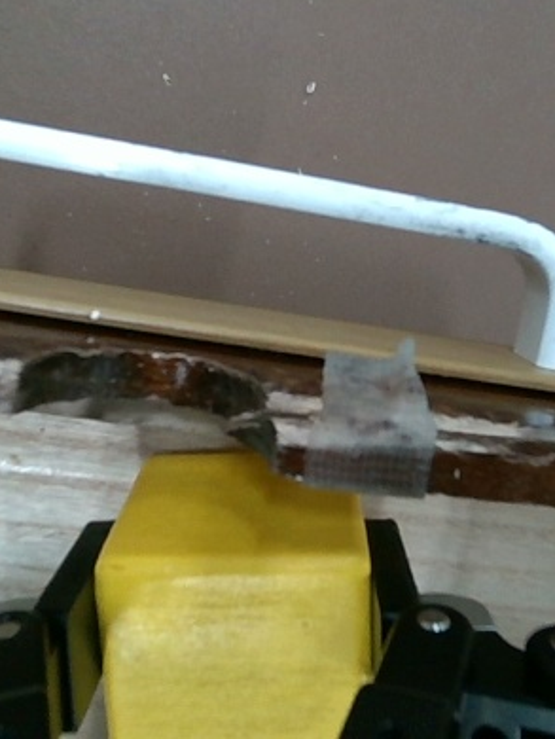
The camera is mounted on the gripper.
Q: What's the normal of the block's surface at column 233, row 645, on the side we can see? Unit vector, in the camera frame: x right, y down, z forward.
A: (0.00, 0.24, -0.97)
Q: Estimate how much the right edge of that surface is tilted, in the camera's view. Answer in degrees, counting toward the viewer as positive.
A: 3
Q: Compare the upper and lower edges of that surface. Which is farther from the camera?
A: Lower.
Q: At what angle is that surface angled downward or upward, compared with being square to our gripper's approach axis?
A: Down by 1 degree.
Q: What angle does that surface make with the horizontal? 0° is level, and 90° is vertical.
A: 9 degrees.
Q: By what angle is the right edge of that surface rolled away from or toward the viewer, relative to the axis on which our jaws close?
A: 0 degrees.
